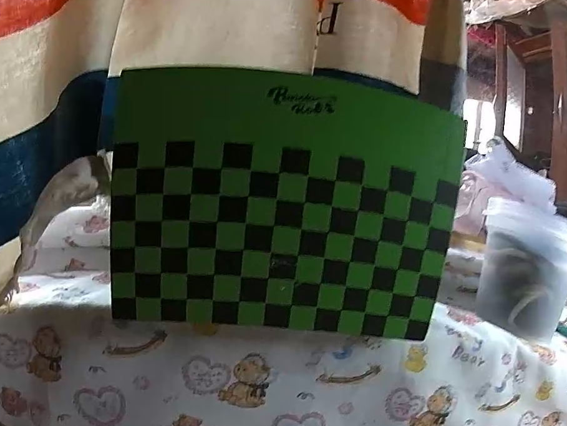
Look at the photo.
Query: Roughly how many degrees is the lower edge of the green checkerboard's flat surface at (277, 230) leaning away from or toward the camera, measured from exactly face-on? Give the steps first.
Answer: Normal (right, down, forward): (0.11, 0.09, -0.99)
Result: 8° away.
